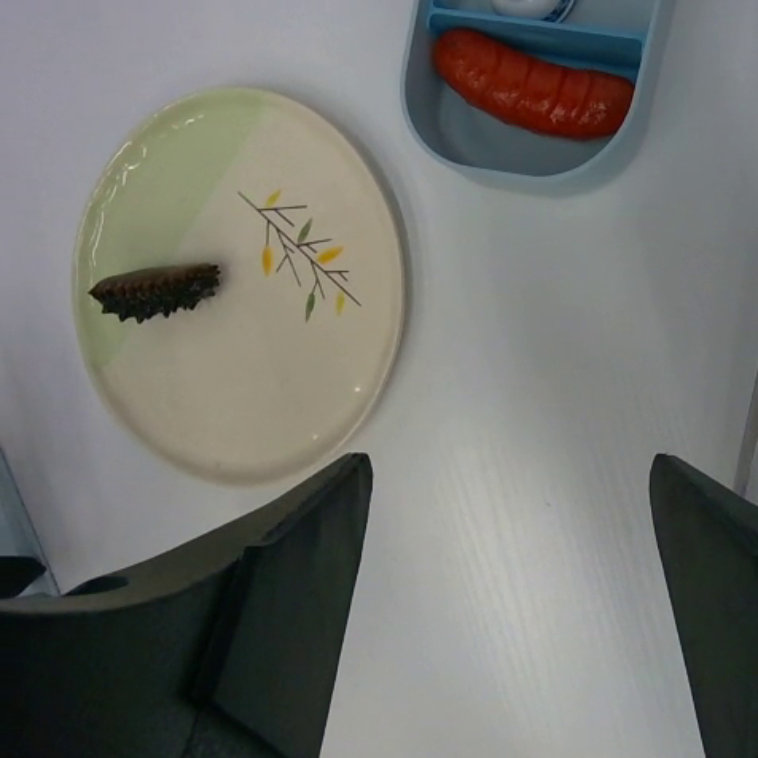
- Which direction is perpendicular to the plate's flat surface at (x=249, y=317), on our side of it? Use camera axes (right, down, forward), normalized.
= (-0.47, 0.06, -0.88)
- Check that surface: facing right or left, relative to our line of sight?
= left
